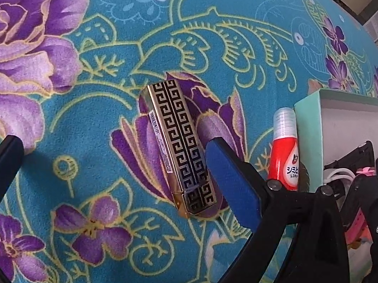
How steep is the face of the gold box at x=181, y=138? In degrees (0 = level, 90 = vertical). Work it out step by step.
Normal (right, down, forward): x=0.40, y=-0.12, z=-0.91
Up: x=0.38, y=-0.13, z=-0.92
Result: 2 degrees
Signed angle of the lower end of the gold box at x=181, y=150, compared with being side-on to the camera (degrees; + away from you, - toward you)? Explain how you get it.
Ends: lower x=200, y=220; upper x=158, y=81
Axis, upper to lower (right, down, forward): x=0.31, y=0.95, z=0.03
Result: 4
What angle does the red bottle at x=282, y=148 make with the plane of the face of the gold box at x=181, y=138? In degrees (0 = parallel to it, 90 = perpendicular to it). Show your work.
Ends: lower x=275, y=189; upper x=286, y=107
Axis, upper to lower (right, down, forward): x=-0.26, y=0.93, z=-0.26
Other normal: x=0.40, y=-0.12, z=-0.91
Result: 1 degree
